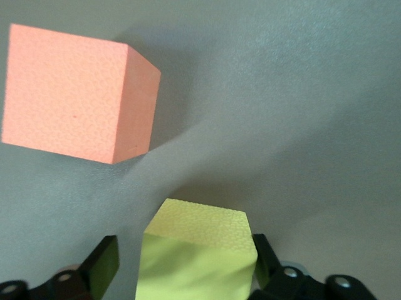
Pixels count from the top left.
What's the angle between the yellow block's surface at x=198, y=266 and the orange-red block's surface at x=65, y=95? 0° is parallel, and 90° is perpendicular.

1°.

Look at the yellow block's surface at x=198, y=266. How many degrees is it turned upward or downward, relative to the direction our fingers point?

1° up.

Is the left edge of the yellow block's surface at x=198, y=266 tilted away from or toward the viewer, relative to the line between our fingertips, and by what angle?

4° away.

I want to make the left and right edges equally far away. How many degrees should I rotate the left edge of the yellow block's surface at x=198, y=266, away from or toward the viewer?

Turn it 5° toward the viewer.

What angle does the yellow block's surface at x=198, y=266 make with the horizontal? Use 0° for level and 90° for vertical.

0°.

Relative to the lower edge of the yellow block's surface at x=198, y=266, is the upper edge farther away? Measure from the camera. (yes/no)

No.

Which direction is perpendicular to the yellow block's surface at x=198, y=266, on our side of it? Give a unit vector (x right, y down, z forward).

(-0.07, 0.09, -0.99)

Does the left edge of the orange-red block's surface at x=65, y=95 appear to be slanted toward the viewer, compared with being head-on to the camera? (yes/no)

No.

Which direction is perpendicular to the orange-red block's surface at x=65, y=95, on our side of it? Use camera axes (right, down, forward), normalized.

(-0.08, 0.10, -0.99)

